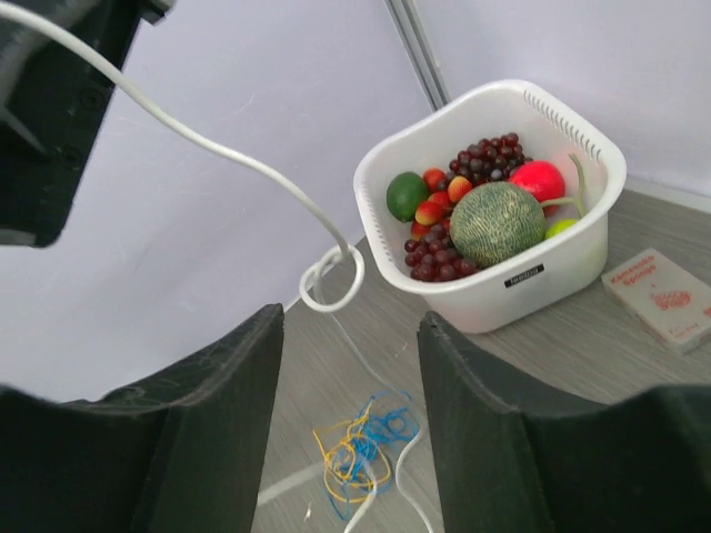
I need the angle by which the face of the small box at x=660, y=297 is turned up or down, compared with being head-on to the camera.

up by 34°

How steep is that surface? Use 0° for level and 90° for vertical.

0°

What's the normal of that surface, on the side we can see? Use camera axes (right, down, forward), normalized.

(-0.48, -0.60, -0.64)

